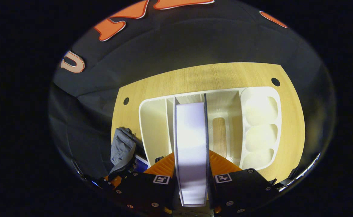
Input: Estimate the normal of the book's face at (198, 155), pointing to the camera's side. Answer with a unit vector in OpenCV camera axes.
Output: (-0.18, -0.32, -0.93)
